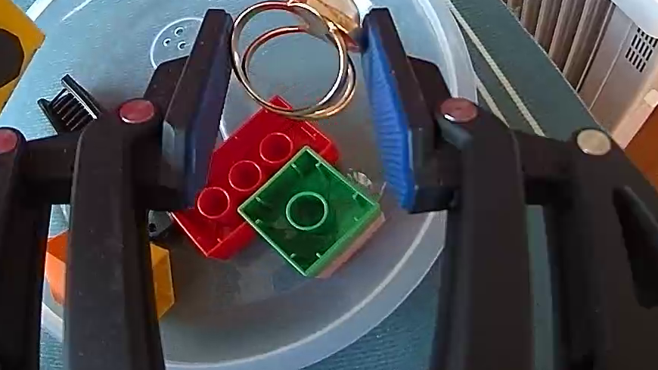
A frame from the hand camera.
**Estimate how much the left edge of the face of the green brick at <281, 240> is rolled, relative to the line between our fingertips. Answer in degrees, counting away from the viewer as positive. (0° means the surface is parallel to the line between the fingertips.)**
7

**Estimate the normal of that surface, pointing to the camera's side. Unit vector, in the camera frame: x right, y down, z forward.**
[-0.06, -0.24, -0.97]

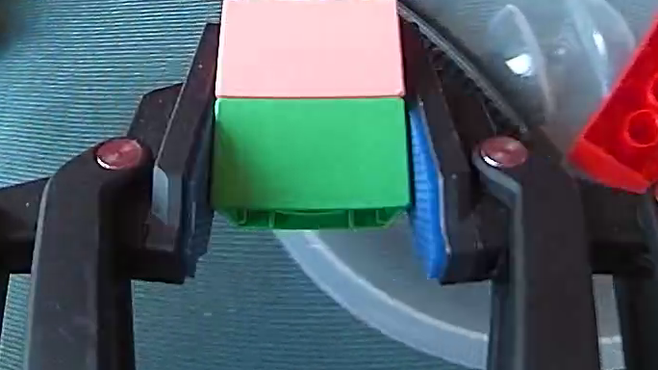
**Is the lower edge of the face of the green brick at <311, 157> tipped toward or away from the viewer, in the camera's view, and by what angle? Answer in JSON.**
{"direction": "toward", "degrees": 3}

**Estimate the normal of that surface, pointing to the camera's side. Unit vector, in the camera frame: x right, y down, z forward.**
[-0.03, -0.01, -1.00]

